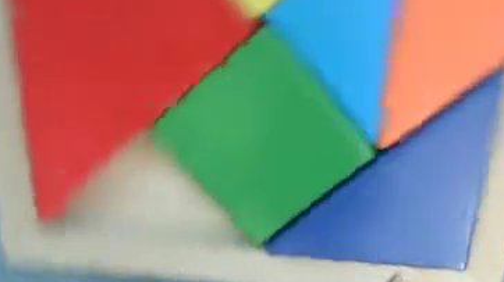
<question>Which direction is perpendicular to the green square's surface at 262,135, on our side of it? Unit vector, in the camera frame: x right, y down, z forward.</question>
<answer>(-0.19, 0.32, -0.93)</answer>
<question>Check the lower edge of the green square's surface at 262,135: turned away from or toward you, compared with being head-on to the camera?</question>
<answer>Away</answer>
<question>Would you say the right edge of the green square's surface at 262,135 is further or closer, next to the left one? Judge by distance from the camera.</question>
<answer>Closer</answer>
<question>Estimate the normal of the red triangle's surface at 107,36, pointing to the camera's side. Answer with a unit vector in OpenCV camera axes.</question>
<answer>(-0.20, 0.31, -0.93)</answer>
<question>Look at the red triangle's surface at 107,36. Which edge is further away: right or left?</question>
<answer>Left</answer>
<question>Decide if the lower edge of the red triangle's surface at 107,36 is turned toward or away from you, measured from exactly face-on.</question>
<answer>Away</answer>
